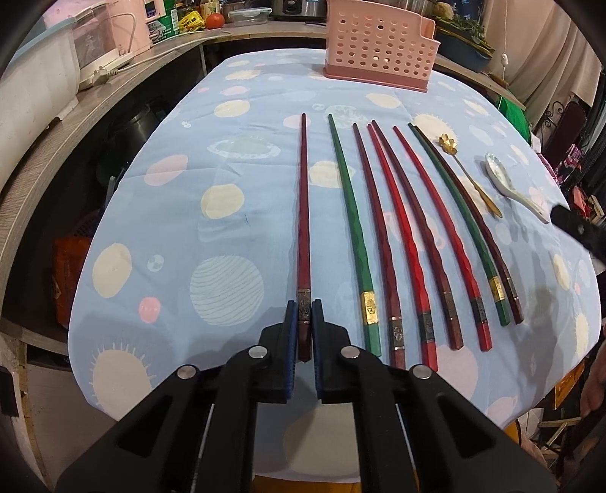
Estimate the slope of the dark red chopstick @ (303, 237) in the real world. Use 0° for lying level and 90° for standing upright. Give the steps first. Ends: upper (303, 113); lower (304, 361)
Axis, lower to upper (right, down, forward): x=0.00, y=-0.87, z=0.49
Up: x=0.01, y=-0.48, z=-0.88
Result: 1 degree
